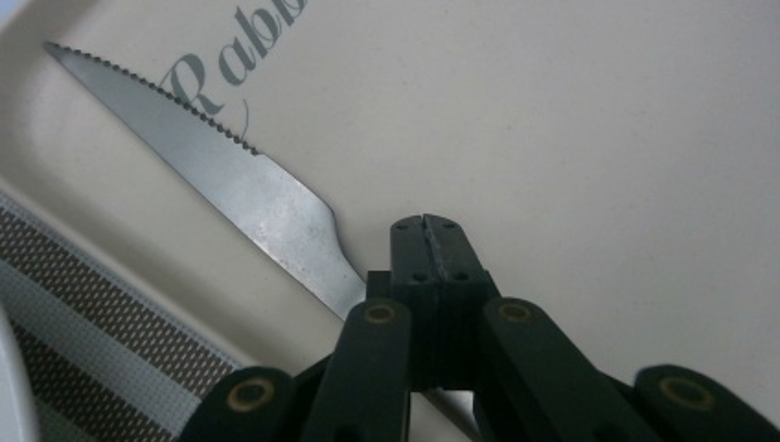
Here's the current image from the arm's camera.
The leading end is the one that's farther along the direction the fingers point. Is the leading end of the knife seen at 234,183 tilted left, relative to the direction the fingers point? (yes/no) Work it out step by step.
Ends: left 58,34; right 365,294
Axis, right to left (right, down, forward): (-0.77, -0.63, 0.07)
Fingers: (0.00, -0.30, 0.95)
Result: Yes.
